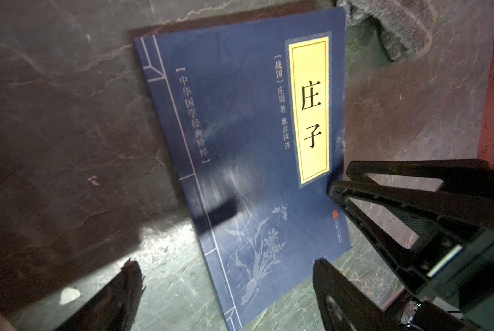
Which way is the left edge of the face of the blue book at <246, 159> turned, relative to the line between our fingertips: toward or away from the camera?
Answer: Toward
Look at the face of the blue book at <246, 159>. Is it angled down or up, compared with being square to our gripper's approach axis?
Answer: Up
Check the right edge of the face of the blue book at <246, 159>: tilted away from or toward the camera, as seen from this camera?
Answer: Away
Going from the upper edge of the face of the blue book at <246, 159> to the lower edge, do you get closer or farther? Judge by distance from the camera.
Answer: Farther
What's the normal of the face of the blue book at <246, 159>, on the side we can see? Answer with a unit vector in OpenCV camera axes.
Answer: (0.49, 0.17, -0.85)
